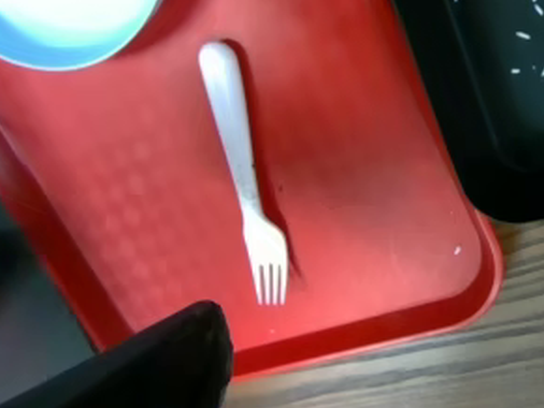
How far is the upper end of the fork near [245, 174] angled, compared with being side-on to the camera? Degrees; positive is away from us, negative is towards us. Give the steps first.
Ends: upper [212, 43]; lower [279, 304]
Axis, lower to upper (right, down, forward): (-0.23, -0.89, -0.39)
Result: -21

